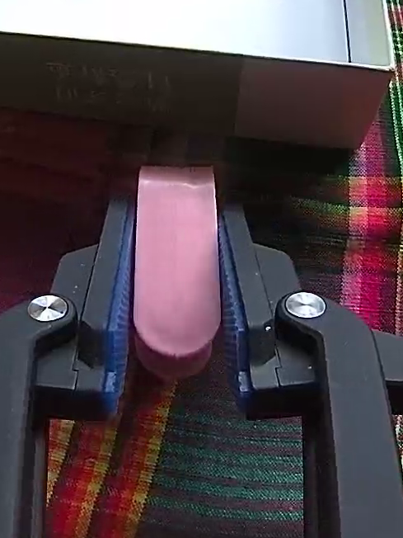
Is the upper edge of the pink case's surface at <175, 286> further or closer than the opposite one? further
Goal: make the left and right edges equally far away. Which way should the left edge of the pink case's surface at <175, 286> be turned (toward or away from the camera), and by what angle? turn it toward the camera by 8 deg
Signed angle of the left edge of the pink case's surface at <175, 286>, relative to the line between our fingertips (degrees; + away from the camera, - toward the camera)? 9
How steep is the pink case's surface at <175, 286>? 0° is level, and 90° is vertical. 6 deg
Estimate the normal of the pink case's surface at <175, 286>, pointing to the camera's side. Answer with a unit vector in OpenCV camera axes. x=-0.09, y=-0.27, z=-0.96
